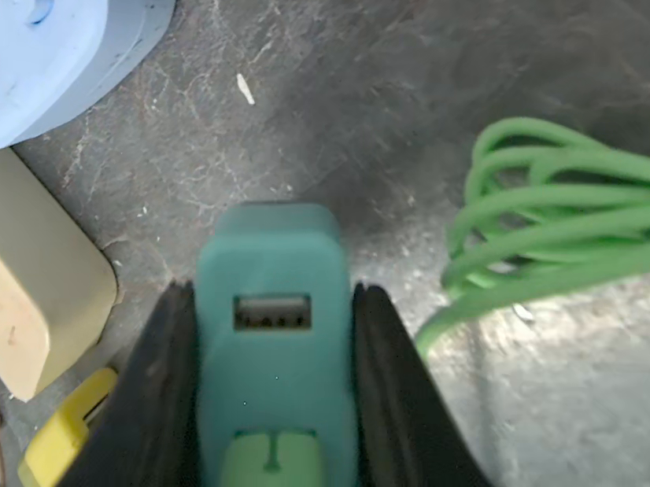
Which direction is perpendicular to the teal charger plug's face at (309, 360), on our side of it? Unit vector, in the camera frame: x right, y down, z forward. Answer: (0.01, 0.33, -0.94)
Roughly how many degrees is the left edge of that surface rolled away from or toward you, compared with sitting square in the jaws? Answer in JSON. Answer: {"direction": "away", "degrees": 4}
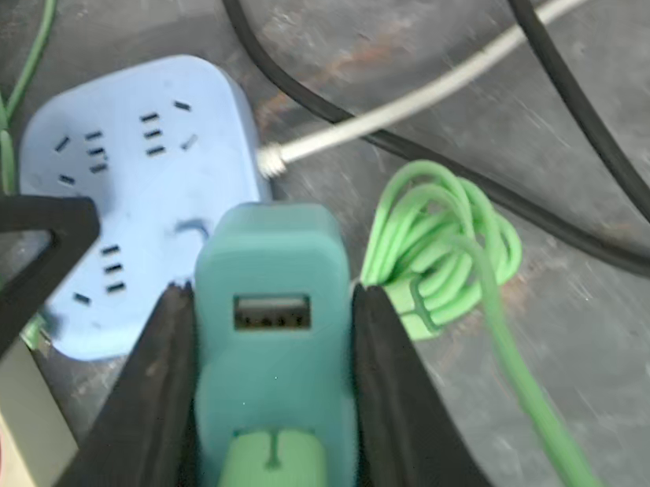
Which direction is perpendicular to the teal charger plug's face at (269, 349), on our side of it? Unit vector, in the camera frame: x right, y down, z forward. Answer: (0.11, 0.20, -0.97)
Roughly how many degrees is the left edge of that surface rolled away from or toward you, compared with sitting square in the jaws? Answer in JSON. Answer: {"direction": "toward", "degrees": 1}
